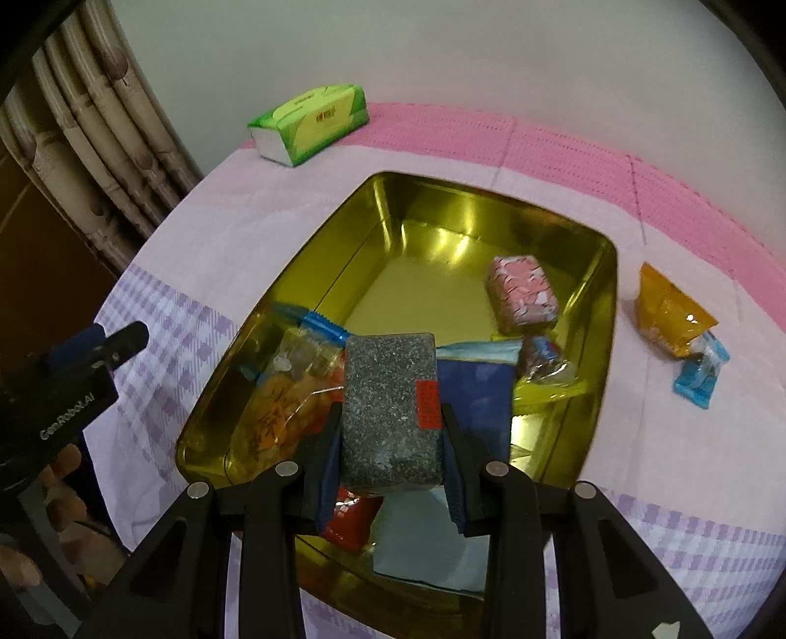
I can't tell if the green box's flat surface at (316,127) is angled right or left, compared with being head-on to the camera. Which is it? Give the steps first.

Normal (right, down, forward): x=0.66, y=0.45, z=-0.60
Result: right

